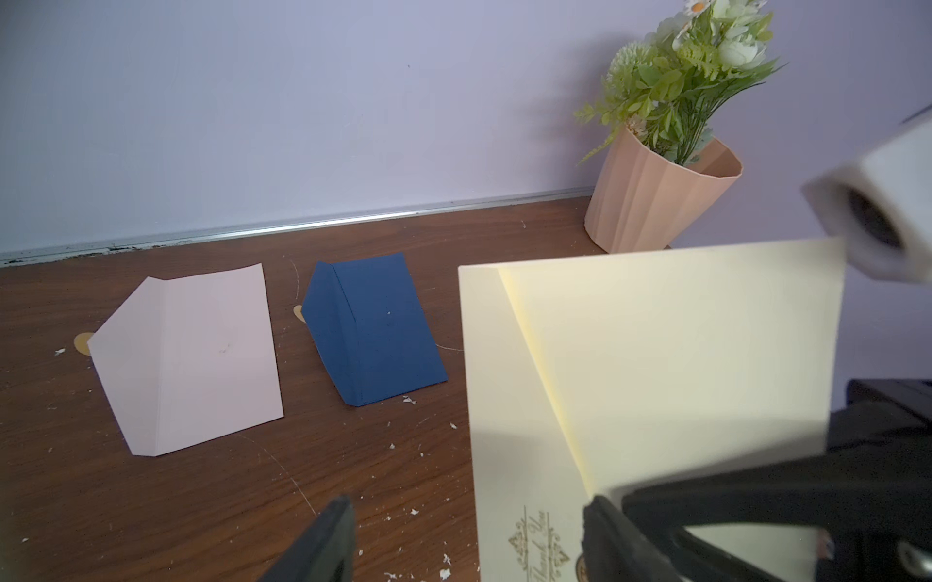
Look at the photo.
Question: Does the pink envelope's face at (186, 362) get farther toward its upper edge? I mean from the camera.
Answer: Yes.

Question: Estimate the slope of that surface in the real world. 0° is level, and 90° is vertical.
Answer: 1 degree.

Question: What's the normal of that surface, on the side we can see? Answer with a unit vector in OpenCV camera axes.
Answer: (0.18, -0.66, -0.73)

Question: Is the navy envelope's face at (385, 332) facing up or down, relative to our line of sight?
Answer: Up.

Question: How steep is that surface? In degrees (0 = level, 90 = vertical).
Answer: 1 degree.

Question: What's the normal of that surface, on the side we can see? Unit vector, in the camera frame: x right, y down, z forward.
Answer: (0.19, -0.65, -0.73)

